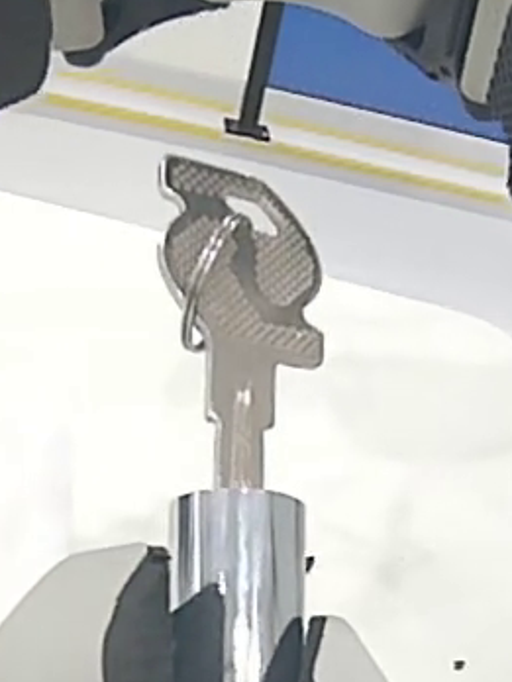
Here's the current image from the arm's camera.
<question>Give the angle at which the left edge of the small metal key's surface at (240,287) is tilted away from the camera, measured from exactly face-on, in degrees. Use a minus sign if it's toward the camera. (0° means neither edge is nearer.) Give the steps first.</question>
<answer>Normal (right, down, forward): x=0.32, y=-0.29, z=-0.90
Result: -19</answer>
